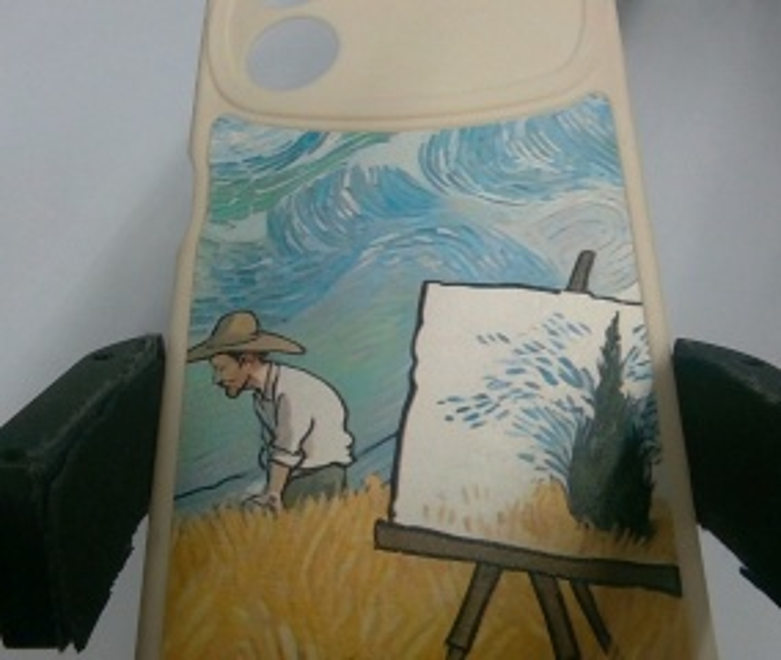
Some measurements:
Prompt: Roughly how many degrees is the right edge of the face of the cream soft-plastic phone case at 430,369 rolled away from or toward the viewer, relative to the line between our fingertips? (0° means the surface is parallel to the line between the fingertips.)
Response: toward by 1 degree

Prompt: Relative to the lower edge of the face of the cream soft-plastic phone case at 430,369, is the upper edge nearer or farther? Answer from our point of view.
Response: farther

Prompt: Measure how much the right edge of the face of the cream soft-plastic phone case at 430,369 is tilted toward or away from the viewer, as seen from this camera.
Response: away by 5 degrees

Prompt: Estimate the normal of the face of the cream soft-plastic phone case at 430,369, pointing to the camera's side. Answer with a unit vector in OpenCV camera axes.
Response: (0.03, -0.32, -0.95)

